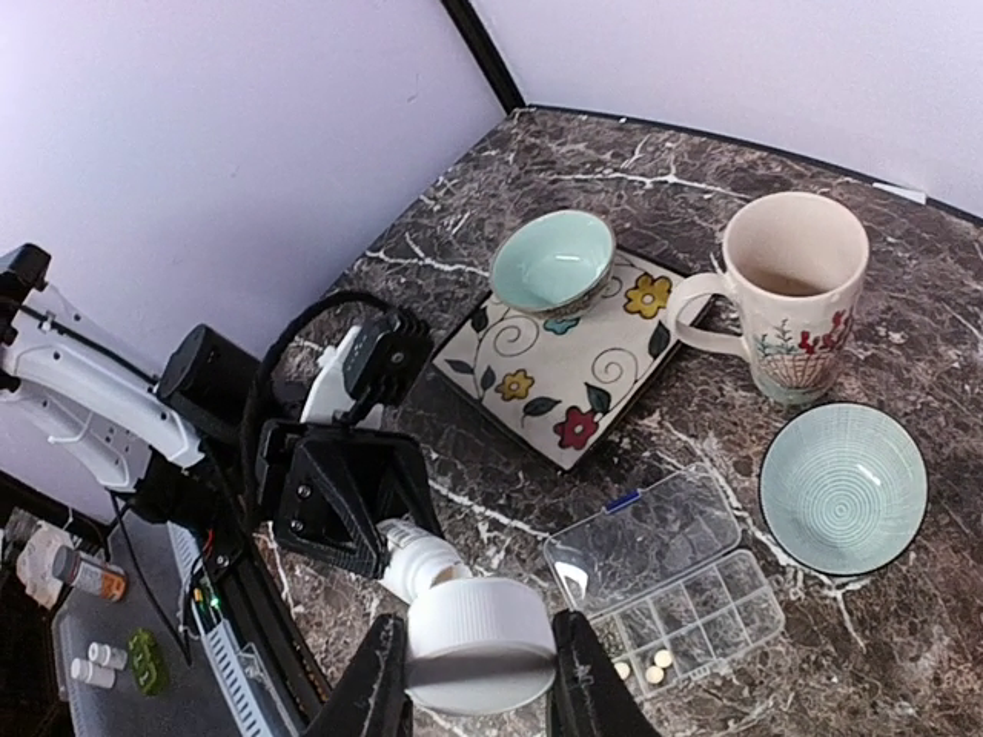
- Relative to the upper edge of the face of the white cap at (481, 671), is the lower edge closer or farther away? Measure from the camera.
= Farther away
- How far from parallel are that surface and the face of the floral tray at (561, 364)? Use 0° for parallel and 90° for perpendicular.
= 68 degrees
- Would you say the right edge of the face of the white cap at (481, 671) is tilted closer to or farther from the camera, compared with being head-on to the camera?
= Farther from the camera
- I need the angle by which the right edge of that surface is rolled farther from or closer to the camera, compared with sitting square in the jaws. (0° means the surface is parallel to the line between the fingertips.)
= Farther from the camera by 6 degrees
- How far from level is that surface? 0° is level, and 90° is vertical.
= 67 degrees
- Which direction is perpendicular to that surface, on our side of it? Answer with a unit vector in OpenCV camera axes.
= x=0.12, y=0.42, z=-0.90
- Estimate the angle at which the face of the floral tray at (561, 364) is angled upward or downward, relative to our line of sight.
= Upward by 35 degrees
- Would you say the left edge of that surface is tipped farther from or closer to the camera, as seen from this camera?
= Farther from the camera
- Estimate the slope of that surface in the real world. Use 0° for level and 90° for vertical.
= 0 degrees
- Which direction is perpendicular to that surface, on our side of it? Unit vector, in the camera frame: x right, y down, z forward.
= x=-0.42, y=-0.54, z=-0.73
